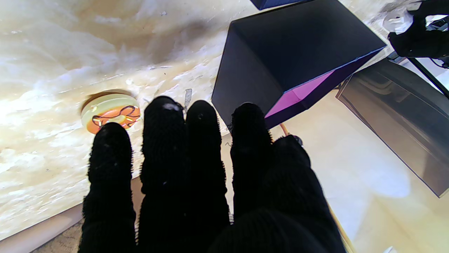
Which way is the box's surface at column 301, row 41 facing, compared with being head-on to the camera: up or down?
up
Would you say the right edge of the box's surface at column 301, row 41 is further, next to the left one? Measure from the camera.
yes
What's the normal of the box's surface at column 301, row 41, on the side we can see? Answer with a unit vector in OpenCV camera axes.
(0.15, -0.41, -0.90)
